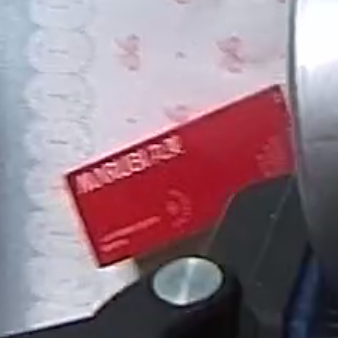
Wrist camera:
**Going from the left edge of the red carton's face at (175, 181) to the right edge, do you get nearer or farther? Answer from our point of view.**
nearer

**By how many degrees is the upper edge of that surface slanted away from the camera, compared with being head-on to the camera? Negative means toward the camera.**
0

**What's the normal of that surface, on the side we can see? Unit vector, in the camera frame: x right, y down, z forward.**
[-0.35, -0.01, -0.93]

